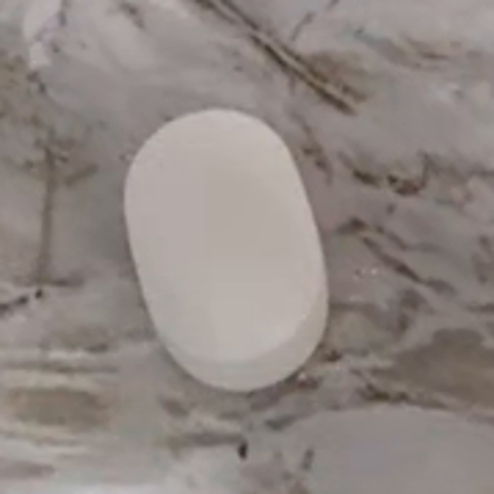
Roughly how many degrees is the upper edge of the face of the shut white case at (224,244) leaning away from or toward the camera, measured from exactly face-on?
25 deg away
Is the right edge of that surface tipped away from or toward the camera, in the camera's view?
toward
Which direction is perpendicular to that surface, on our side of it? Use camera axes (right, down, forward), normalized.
x=-0.12, y=-0.42, z=-0.90
